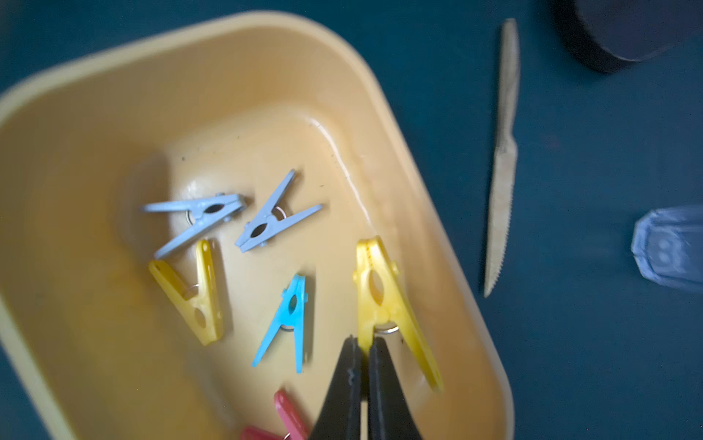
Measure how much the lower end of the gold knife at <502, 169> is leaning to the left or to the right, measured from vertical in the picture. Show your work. Ends: lower <493, 298>; upper <512, 17>
Result: Left by 4°
